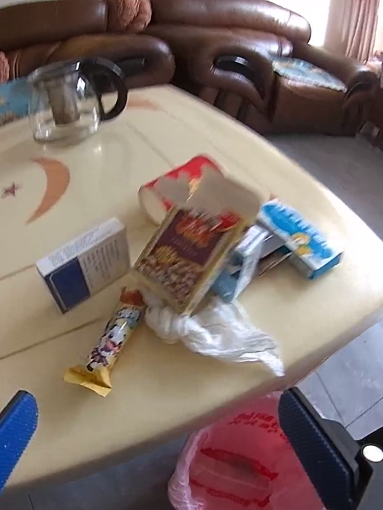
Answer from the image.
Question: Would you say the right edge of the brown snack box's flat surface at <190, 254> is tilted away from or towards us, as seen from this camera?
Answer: towards

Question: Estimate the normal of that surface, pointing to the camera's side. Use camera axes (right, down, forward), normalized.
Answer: (-0.35, -0.14, -0.93)

